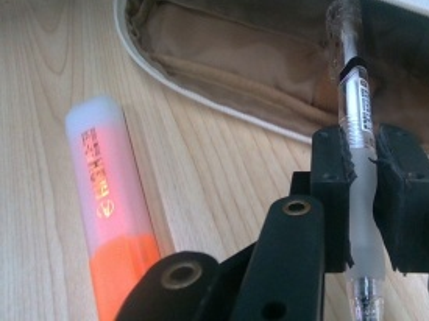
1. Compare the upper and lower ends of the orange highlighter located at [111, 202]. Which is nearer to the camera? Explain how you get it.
Ends: upper [89, 96]; lower [134, 310]
Axis, lower to upper (right, down, forward): (-0.31, -0.80, 0.52)
Result: lower
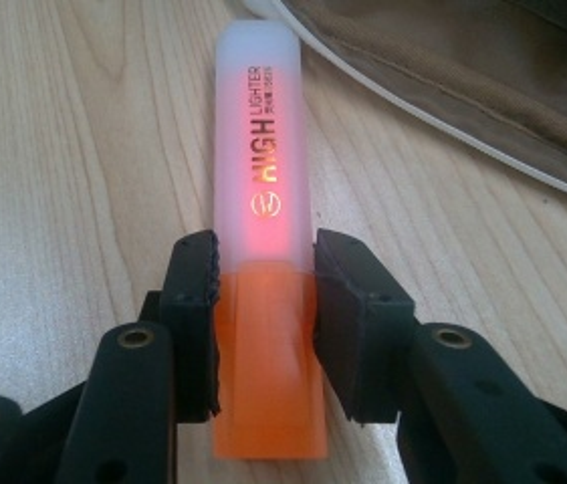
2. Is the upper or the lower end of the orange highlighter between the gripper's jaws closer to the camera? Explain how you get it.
Ends: lower [269, 458]; upper [253, 19]
Axis, upper to lower (right, down, forward): (0.05, 0.92, -0.40)
Result: lower
